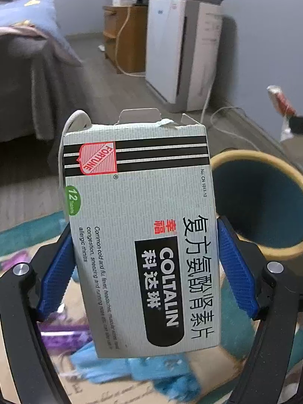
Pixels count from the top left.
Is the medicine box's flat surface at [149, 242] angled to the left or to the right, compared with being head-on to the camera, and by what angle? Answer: 6 deg right.
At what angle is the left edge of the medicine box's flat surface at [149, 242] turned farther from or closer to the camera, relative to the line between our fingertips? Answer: 5 deg closer.
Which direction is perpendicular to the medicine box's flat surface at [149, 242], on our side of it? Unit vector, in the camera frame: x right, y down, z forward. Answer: (0.11, -0.06, -0.99)
